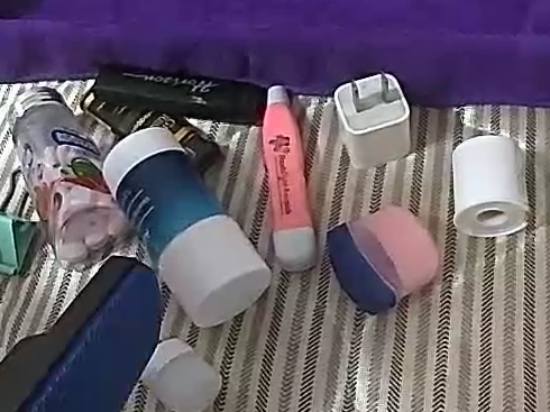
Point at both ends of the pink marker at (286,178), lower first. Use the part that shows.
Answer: (298,270) and (277,86)
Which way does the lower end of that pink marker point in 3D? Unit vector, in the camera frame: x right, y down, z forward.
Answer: (0.08, 0.86, -0.51)
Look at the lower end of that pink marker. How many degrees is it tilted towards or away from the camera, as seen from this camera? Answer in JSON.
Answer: {"direction": "towards", "degrees": 34}
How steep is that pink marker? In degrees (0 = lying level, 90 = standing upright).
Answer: 1 degree
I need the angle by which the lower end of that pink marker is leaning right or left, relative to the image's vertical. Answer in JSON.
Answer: {"direction": "right", "degrees": 6}
